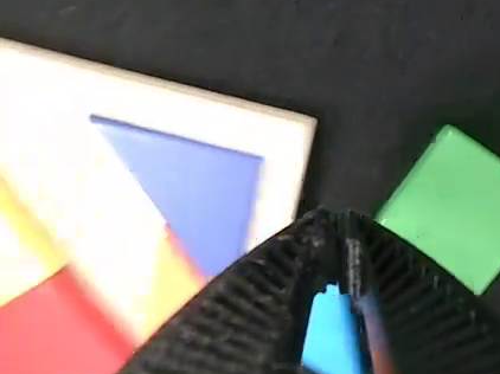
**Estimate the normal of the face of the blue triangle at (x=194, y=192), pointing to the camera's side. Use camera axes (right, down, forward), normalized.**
(-0.24, 0.34, -0.91)

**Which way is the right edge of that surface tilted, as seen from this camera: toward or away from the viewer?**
toward

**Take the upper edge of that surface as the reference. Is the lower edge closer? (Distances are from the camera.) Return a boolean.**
false

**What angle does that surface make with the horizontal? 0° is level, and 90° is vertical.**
1°

